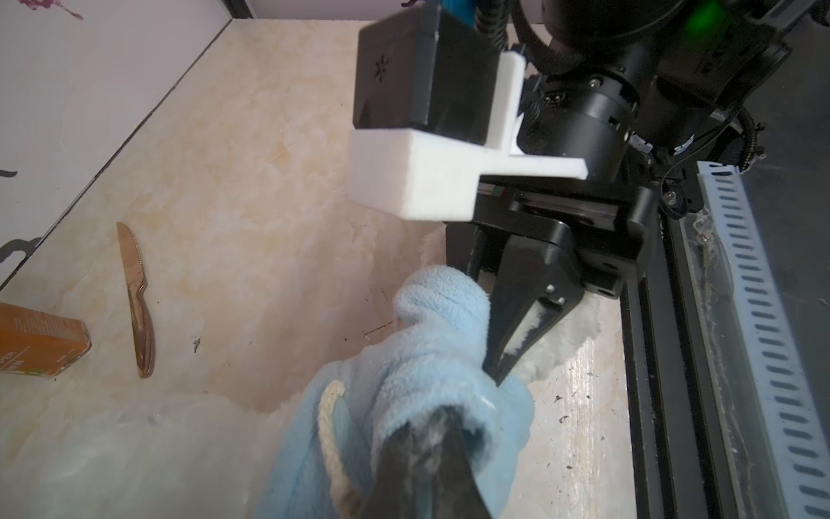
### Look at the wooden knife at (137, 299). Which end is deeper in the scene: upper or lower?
the upper end

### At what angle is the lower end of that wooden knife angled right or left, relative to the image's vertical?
right by 9 degrees

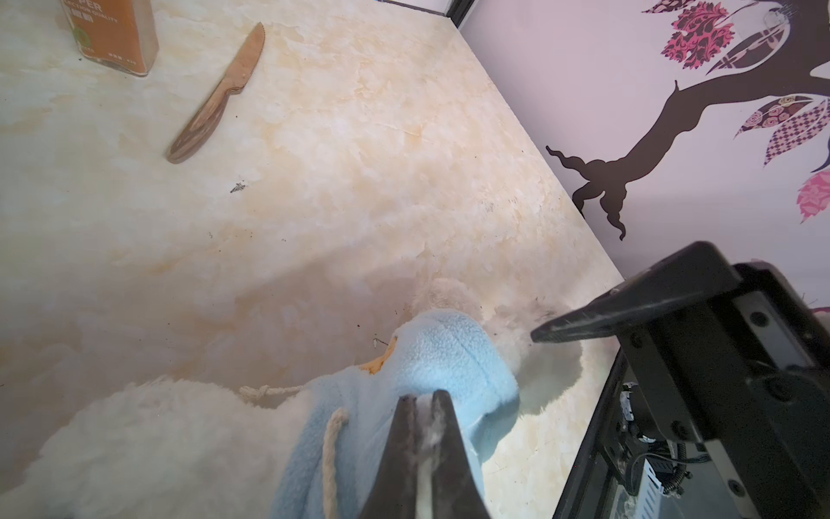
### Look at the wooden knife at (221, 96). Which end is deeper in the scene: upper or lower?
the upper end

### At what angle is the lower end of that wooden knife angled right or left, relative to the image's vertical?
left by 34 degrees

